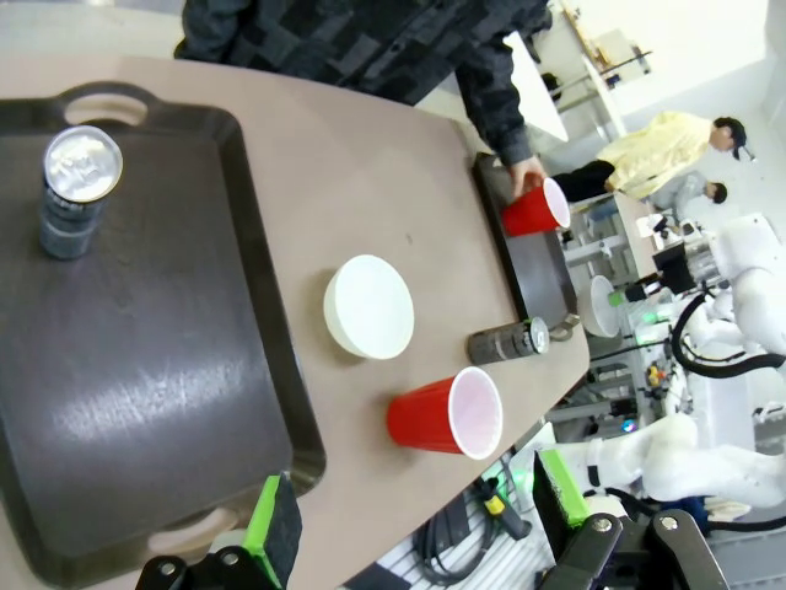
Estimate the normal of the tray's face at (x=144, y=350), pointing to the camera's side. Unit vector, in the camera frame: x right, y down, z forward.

(0.71, -0.24, -0.66)

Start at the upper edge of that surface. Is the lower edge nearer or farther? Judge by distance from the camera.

Nearer.

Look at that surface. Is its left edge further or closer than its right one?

Closer.

